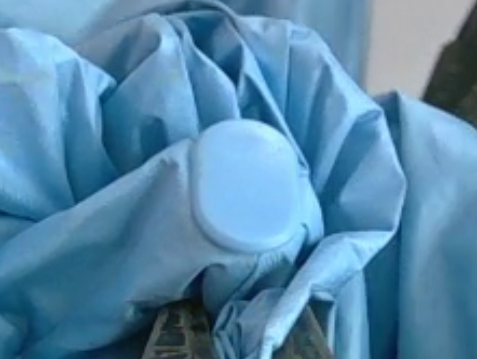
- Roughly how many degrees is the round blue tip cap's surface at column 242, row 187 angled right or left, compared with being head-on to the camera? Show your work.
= Normal (right, down, forward): [0.22, -0.41, -0.89]
Result: Right by 14°
